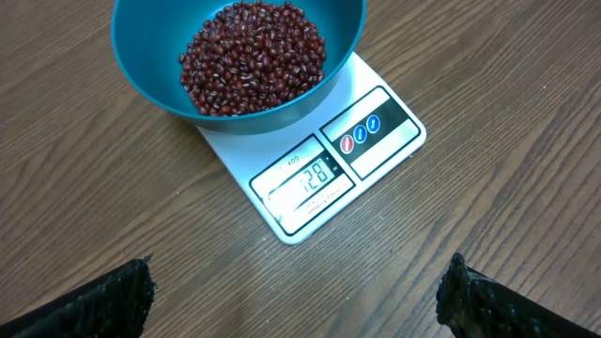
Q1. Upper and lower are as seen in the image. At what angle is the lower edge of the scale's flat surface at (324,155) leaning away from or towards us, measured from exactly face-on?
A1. 16° towards

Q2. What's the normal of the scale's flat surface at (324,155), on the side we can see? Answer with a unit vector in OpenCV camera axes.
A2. x=-0.02, y=-0.23, z=-0.97

